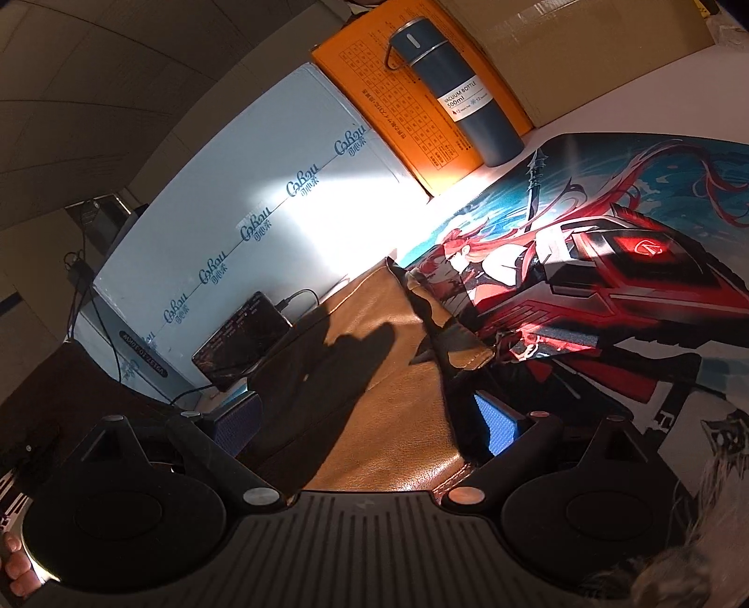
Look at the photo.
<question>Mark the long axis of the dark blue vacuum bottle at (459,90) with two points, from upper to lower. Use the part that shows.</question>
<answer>(404,24) and (507,161)</answer>
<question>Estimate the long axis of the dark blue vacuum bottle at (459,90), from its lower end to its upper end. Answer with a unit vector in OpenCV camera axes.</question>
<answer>x=-0.61, y=-0.68, z=-0.40</answer>
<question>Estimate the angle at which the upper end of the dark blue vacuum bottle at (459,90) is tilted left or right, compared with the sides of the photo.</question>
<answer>Left by 37°</answer>
